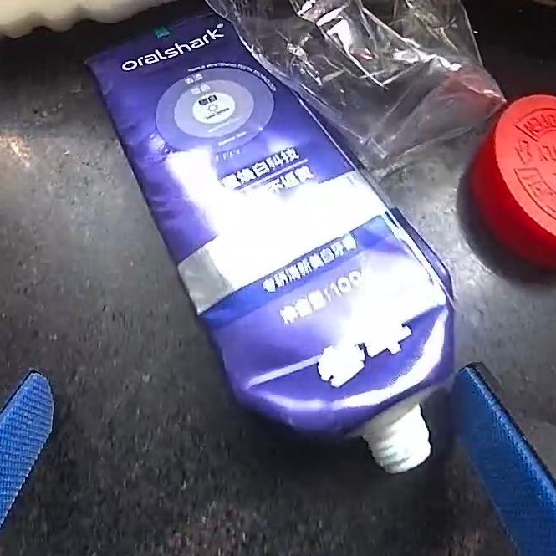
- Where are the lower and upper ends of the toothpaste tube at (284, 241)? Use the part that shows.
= (426, 457) and (138, 25)
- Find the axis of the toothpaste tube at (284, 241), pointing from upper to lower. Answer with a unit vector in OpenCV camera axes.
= (0.49, 0.78, -0.38)
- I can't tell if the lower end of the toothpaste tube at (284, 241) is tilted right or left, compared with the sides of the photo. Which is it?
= right
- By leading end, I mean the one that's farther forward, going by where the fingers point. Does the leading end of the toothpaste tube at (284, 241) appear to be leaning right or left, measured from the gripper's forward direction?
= left
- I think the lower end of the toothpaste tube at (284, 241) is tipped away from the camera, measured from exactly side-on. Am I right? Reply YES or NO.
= NO
